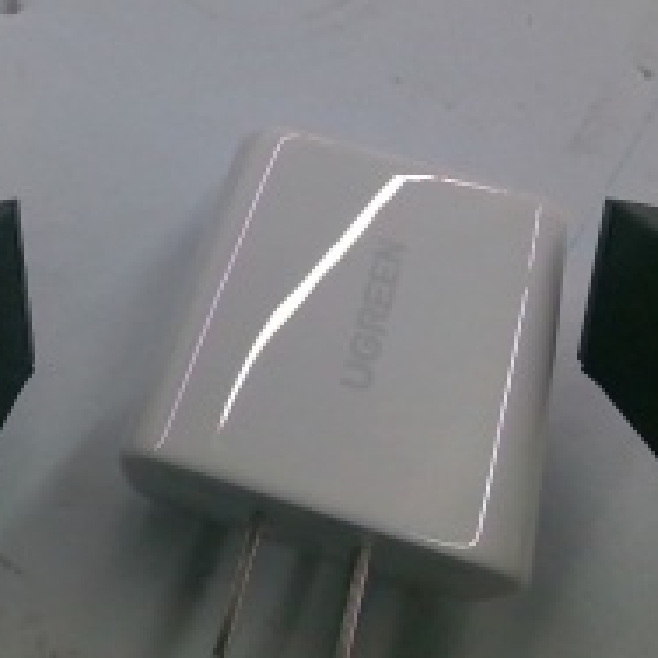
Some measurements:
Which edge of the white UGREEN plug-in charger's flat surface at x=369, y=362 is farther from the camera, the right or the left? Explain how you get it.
Normal (right, down, forward): [0.15, -0.39, -0.91]
Result: right
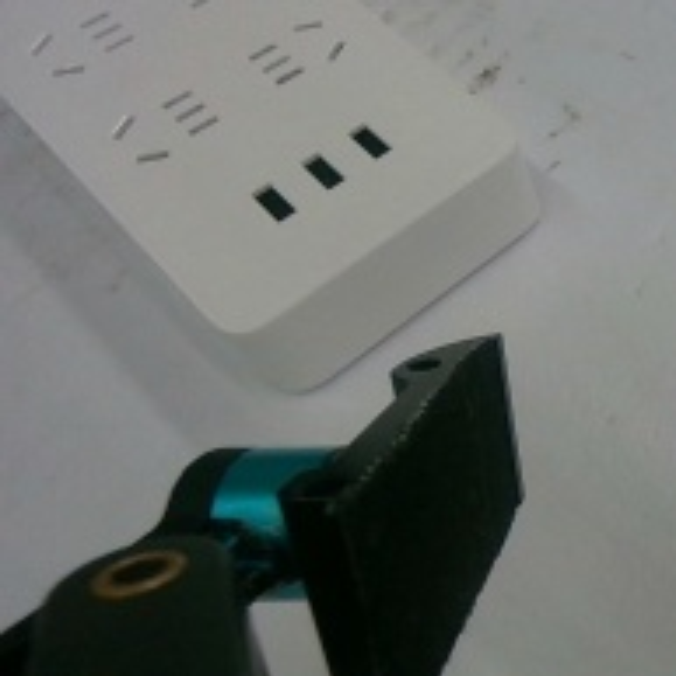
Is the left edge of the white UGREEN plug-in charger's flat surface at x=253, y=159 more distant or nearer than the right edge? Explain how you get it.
Normal (right, down, forward): [-0.40, -0.50, -0.77]
Result: more distant
